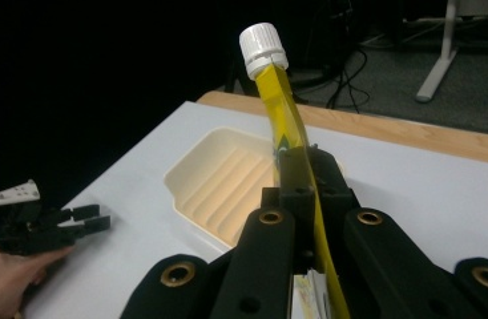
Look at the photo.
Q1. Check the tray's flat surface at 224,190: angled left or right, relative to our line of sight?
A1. Left

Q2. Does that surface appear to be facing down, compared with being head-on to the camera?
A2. No

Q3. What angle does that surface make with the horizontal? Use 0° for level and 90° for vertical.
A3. 5 degrees

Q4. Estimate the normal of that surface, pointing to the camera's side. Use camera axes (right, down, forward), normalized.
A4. (-0.29, -0.64, -0.71)

